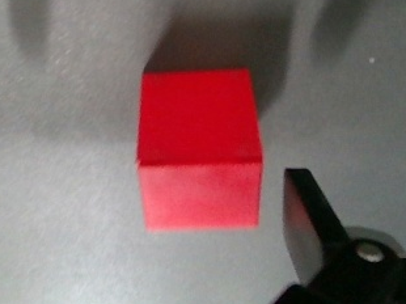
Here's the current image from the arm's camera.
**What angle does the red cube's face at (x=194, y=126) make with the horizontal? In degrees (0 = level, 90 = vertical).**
89°.

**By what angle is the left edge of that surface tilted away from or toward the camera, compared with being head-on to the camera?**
3° away from the camera.

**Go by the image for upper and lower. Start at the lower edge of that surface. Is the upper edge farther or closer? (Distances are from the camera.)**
Farther.

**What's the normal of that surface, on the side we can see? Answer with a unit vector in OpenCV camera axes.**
x=-0.02, y=-0.63, z=-0.77

